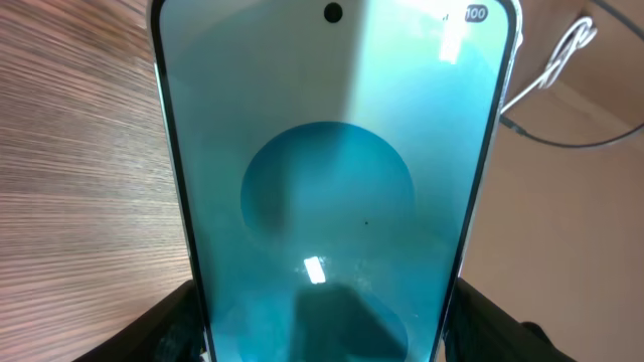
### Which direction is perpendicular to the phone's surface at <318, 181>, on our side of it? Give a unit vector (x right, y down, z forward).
[0.04, 0.35, -0.94]

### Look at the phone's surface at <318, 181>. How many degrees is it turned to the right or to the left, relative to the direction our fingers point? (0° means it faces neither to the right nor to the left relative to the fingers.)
Right by 3 degrees

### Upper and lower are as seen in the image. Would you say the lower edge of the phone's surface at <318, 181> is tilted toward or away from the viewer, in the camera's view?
Away

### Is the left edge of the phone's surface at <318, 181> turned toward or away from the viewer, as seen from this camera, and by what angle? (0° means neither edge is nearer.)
Toward by 2 degrees

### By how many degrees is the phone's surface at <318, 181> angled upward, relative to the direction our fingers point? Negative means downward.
6

